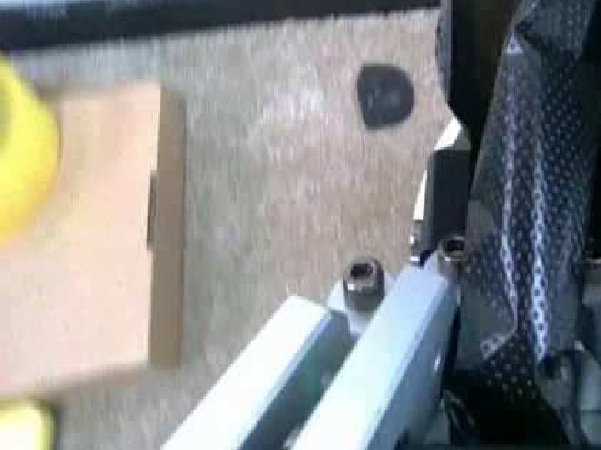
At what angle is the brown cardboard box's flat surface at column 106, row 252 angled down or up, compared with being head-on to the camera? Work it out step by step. Normal (right, down, forward): [-0.08, -0.34, -0.94]
Result: up by 20 deg
